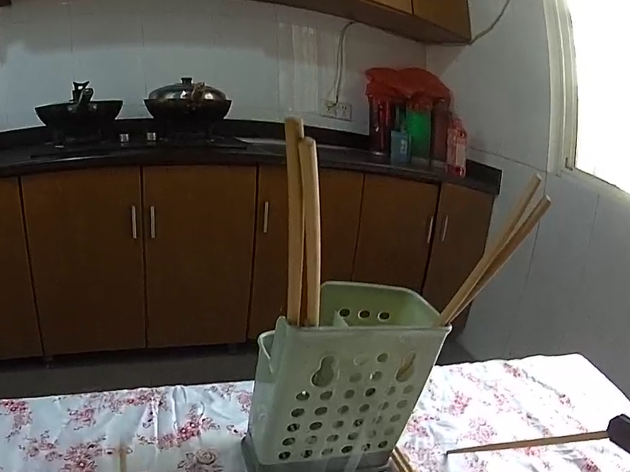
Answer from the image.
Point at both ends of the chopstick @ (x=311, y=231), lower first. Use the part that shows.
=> (x=312, y=326) and (x=304, y=137)
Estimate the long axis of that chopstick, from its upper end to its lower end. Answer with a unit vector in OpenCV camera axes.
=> (0.00, 0.75, 0.66)
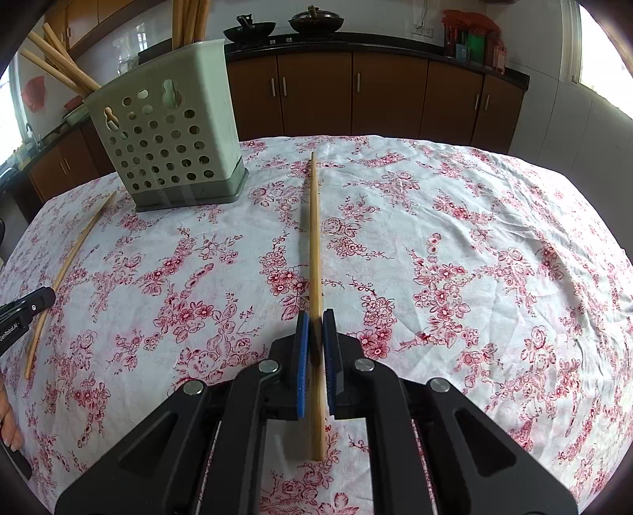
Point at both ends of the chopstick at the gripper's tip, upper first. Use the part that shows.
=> (x=313, y=152) and (x=318, y=461)
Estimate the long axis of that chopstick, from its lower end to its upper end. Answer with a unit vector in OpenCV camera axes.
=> (-0.02, -0.78, 0.63)
